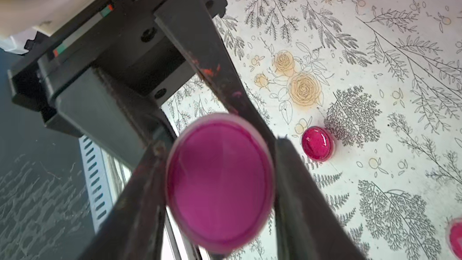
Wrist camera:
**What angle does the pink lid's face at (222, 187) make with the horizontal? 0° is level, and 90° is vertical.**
23 degrees.

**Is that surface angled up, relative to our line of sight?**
No.

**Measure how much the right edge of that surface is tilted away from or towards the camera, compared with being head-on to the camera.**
4 degrees towards the camera.

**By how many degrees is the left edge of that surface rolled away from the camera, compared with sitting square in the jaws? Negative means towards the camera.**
5

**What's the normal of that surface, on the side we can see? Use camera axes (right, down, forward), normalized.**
(-0.04, 0.09, -0.99)

